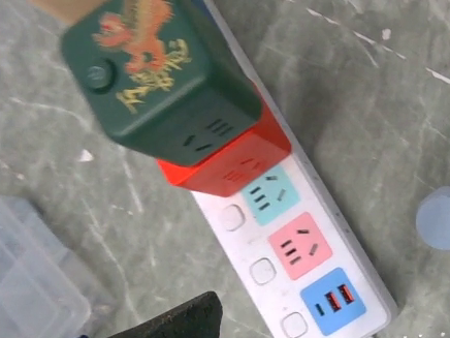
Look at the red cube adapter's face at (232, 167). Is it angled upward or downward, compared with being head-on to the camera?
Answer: downward
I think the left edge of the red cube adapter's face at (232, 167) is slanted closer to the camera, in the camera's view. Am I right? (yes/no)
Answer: yes
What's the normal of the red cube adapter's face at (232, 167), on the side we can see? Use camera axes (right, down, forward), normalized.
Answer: (0.44, 0.81, -0.39)
